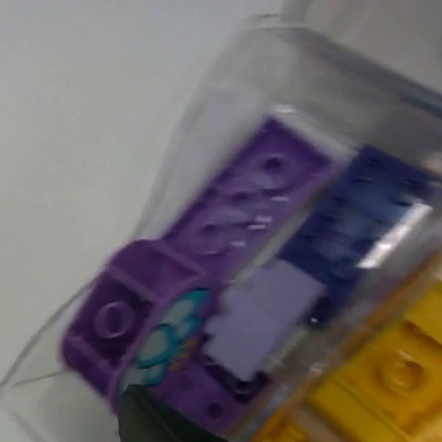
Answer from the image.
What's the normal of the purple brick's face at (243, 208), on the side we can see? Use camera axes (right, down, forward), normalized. x=-0.16, y=-0.19, z=-0.97
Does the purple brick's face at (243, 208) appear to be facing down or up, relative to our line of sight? up
